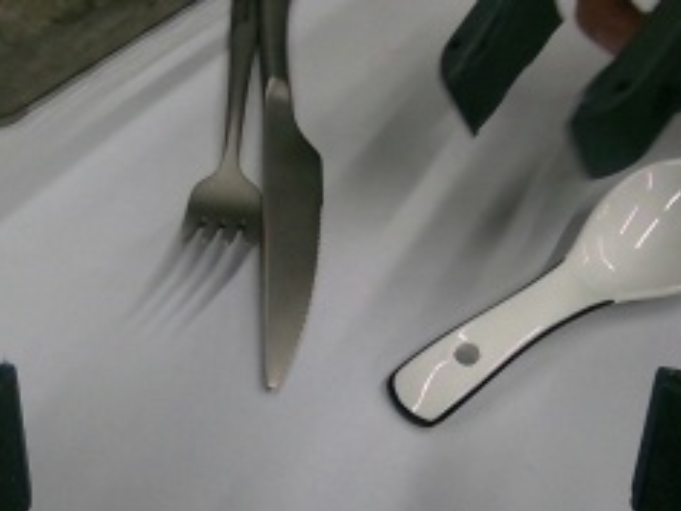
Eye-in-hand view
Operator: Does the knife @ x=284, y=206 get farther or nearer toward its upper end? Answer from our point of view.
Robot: Farther
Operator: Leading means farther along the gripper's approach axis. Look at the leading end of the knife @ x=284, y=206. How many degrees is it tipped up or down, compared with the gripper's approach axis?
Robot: Up by 37 degrees
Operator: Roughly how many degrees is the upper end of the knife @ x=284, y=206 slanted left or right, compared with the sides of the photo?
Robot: Left by 2 degrees
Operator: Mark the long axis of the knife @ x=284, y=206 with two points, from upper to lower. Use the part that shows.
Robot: x=276, y=1 and x=291, y=388
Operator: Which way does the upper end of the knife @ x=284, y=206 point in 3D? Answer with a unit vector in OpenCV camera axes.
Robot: x=-0.08, y=-0.73, z=0.67
